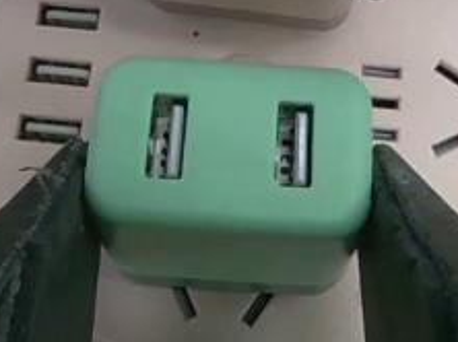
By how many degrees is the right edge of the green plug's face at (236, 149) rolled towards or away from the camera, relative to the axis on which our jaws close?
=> 0 degrees
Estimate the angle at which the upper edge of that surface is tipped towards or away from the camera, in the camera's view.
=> 18 degrees away
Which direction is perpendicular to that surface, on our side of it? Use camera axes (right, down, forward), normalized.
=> x=0.00, y=-0.28, z=-0.96
